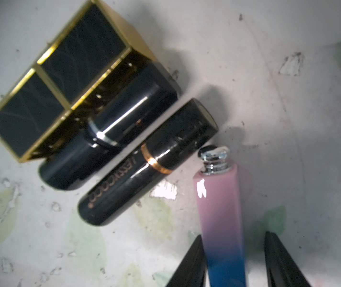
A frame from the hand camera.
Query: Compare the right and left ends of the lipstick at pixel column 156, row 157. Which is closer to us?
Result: The right end
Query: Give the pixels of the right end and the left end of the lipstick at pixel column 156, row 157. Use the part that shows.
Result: column 207, row 110 and column 86, row 221
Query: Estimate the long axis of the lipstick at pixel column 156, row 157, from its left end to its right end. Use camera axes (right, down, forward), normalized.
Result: x=0.69, y=-0.62, z=-0.37
